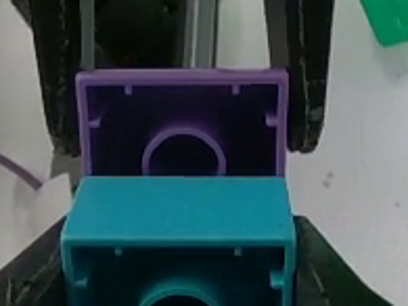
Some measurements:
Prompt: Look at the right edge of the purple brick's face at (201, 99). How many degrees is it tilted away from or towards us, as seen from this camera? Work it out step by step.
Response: Normal (right, down, forward): x=-0.03, y=0.54, z=-0.84
Result: 2° towards us

